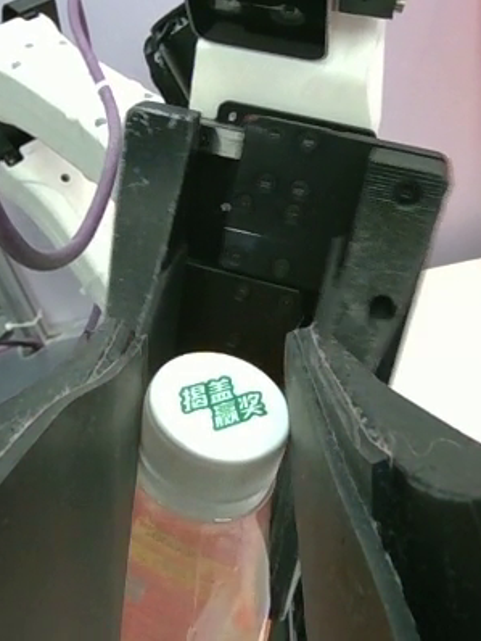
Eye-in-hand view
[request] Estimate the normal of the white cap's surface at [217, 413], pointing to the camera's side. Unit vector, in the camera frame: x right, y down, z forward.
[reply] (0.17, -0.69, -0.70)
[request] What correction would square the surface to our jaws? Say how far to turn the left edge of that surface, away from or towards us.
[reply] Turn it 9° away from us
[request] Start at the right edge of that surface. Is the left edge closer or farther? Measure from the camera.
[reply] Closer
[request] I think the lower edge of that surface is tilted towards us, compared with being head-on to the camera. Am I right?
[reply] Yes
